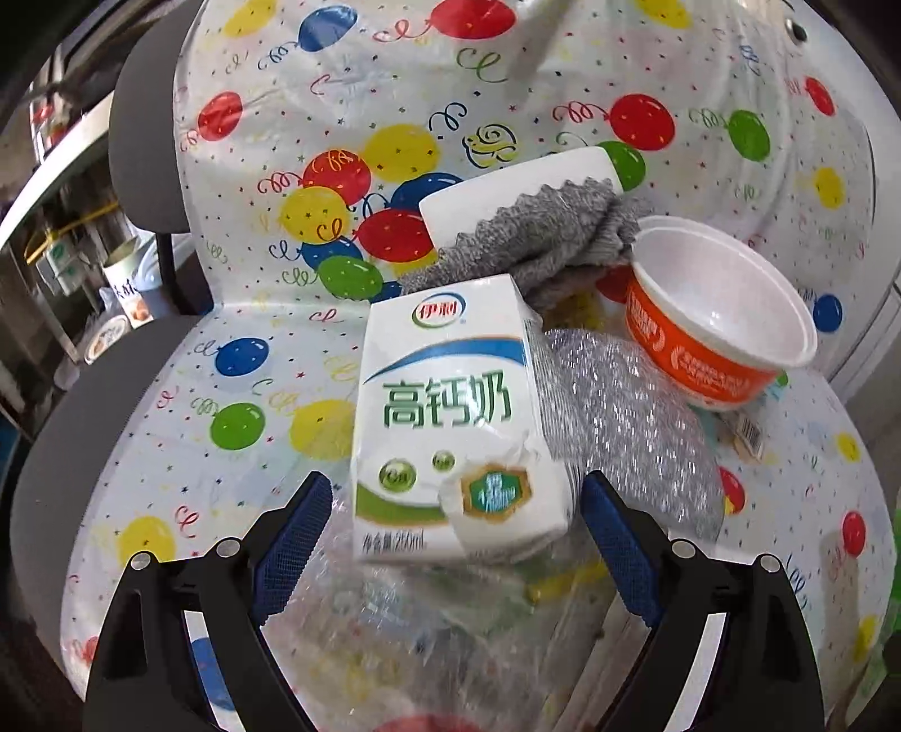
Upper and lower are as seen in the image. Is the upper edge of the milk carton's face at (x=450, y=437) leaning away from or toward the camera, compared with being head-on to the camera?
away
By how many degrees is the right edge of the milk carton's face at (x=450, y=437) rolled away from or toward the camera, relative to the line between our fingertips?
11 deg toward
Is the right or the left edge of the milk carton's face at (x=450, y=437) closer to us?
right
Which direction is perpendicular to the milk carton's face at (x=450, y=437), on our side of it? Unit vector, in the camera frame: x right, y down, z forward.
(-0.18, -0.55, -0.82)
